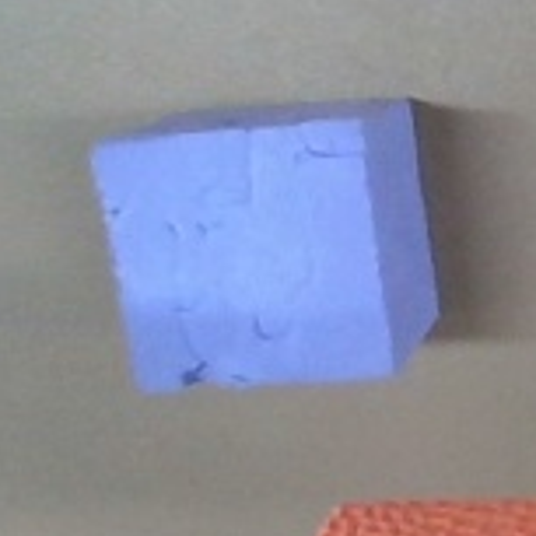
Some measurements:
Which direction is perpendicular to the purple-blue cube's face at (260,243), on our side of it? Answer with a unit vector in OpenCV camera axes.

(-0.28, 0.20, -0.94)

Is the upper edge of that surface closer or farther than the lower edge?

closer

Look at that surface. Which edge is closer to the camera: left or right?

the right edge

